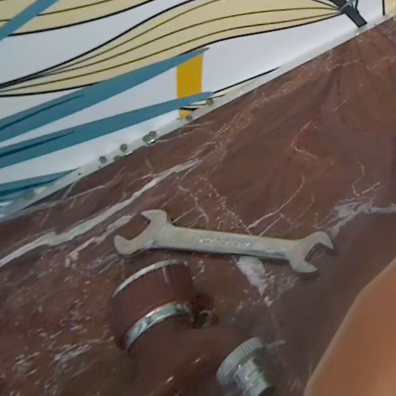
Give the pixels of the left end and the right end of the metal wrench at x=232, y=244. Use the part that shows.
x=118, y=229 and x=330, y=257
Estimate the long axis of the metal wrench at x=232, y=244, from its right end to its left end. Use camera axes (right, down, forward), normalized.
(-0.77, -0.21, 0.60)
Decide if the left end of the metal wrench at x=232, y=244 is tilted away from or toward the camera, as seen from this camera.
away
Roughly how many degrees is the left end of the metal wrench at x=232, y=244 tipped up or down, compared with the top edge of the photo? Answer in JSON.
{"direction": "up", "degrees": 8}
